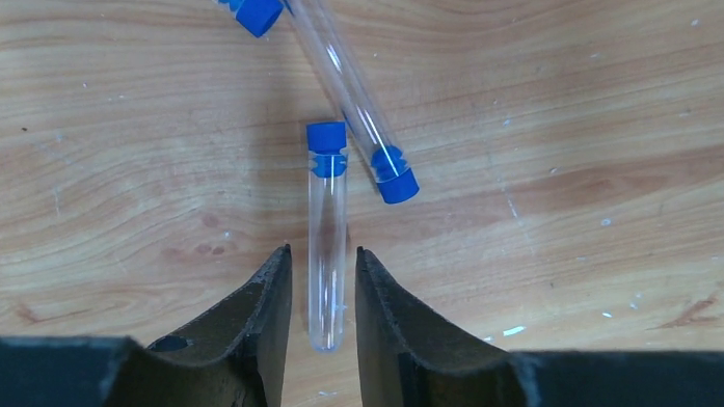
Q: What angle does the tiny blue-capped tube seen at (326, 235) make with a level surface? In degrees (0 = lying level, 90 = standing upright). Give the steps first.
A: Ends: lower (325, 351); upper (328, 121)
Axis, upper to lower (right, down, forward): (-0.04, 0.93, 0.35)
Up: (0.13, 0.29, -0.95)
Result: 4 degrees
